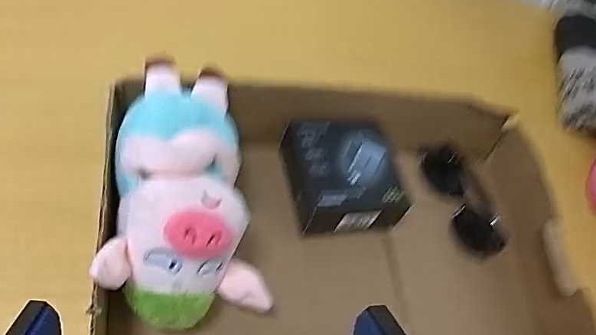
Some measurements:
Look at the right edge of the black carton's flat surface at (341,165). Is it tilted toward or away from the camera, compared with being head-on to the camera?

Away

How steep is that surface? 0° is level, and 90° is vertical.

2°

